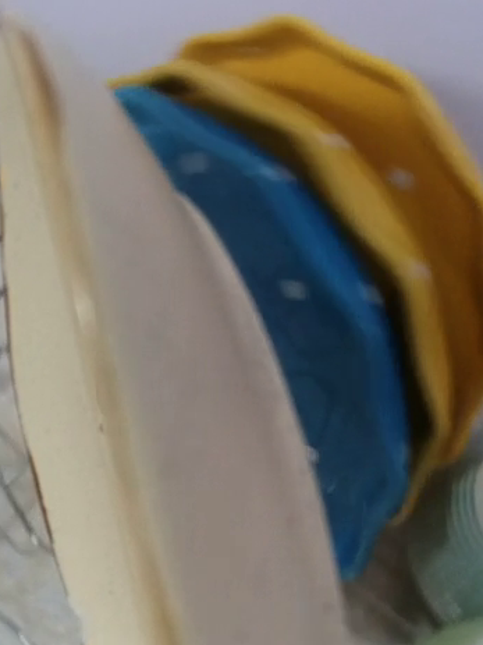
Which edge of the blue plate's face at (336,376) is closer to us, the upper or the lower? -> Upper
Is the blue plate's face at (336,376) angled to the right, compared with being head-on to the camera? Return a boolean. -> False
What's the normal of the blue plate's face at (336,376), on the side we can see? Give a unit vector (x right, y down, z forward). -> (-0.78, 0.41, -0.47)
